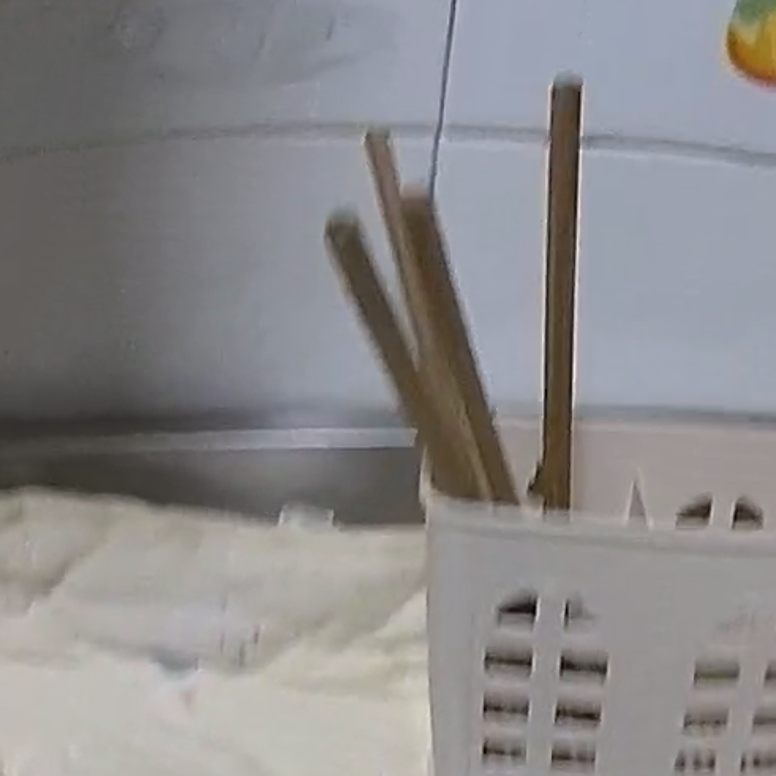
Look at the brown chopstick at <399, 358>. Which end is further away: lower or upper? Lower
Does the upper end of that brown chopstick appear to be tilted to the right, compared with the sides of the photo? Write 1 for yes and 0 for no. 0
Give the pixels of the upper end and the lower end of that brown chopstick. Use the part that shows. <331, 216> and <470, 500>
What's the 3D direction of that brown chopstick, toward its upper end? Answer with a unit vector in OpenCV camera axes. (-0.36, -0.68, -0.64)
